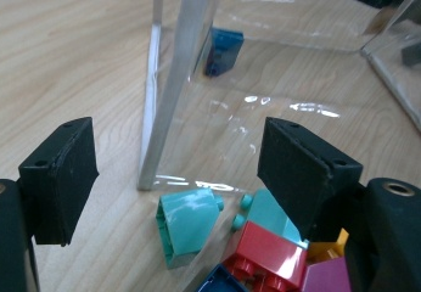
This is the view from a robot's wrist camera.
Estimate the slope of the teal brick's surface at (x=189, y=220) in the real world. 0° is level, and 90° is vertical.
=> 4 degrees
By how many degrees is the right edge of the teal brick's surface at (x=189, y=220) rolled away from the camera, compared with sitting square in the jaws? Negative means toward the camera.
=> 7
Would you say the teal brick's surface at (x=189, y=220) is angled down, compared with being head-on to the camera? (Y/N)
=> N
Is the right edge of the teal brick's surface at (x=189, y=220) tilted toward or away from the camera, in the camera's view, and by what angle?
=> 12 degrees away
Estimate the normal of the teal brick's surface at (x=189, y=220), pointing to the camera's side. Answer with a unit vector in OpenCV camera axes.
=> (0.26, -0.53, -0.80)
